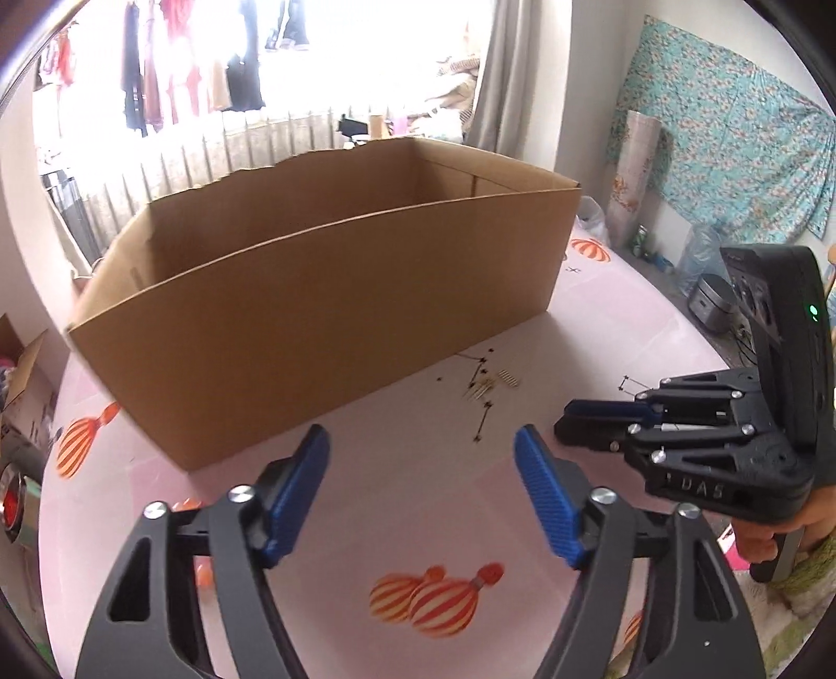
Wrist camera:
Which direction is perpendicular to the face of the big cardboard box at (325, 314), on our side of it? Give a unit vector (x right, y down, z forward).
x=0.53, y=0.61, z=-0.59
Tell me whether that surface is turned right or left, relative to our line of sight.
Right
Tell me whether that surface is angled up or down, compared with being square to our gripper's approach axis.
Down
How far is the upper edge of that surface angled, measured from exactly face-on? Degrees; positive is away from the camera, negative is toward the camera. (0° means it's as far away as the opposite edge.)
-36
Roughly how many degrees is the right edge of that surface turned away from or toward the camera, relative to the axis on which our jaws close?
32 degrees away from the camera
